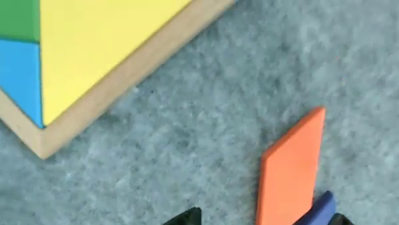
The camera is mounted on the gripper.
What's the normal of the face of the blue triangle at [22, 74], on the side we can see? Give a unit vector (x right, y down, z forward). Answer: (-0.03, 0.17, -0.99)
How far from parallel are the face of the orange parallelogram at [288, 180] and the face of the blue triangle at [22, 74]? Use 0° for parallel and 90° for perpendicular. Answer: 6 degrees
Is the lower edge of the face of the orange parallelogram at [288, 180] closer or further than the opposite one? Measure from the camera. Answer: Further
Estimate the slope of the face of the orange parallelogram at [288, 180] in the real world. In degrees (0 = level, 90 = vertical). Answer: 3 degrees
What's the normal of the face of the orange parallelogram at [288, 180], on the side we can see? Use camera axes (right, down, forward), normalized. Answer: (0.05, 0.11, -0.99)
